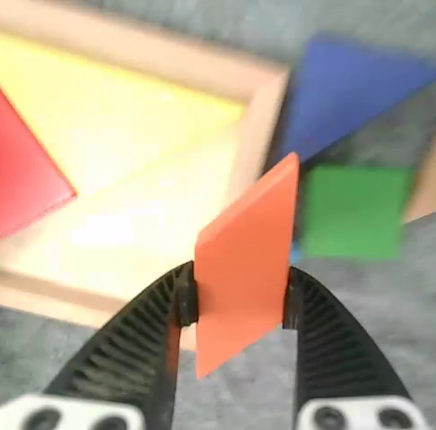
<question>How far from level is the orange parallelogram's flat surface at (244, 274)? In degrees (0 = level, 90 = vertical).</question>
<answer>11°</answer>
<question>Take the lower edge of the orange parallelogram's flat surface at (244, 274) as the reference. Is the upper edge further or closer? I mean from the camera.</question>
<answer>closer</answer>
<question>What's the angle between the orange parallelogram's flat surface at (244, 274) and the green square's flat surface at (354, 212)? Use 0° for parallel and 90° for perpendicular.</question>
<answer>12°</answer>
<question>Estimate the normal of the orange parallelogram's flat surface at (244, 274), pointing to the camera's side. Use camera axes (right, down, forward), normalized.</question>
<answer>x=0.00, y=0.50, z=-0.87</answer>
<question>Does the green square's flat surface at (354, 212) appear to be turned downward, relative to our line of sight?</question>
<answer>yes</answer>
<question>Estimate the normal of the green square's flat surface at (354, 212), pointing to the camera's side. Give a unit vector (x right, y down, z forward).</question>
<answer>x=-0.08, y=0.32, z=-0.94</answer>
